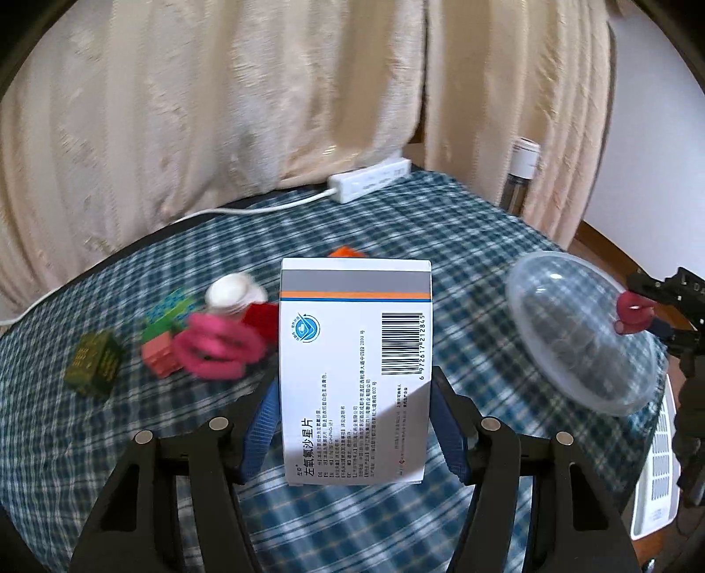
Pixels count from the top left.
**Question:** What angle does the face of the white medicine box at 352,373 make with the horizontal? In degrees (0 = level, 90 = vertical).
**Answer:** 36 degrees

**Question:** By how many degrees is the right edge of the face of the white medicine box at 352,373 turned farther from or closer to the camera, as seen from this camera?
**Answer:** Farther by 1 degree

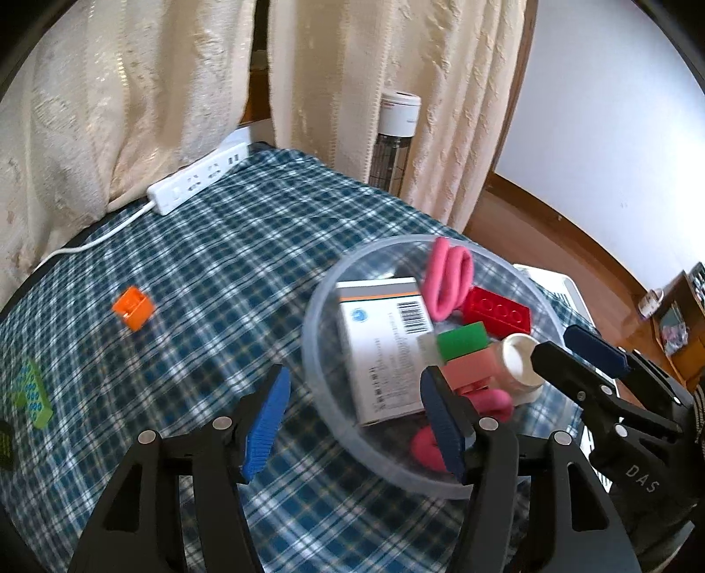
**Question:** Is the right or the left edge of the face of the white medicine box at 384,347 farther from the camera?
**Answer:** Right

